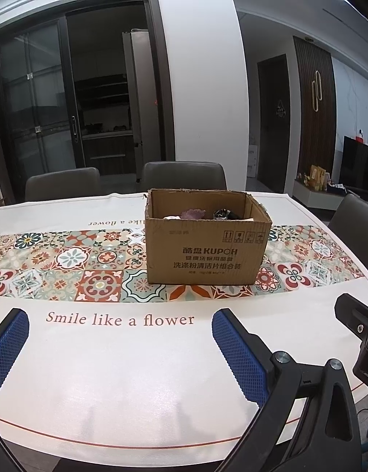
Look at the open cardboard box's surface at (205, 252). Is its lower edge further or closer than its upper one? Further.
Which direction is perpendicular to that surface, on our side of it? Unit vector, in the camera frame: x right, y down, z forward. (0.05, 0.54, -0.84)
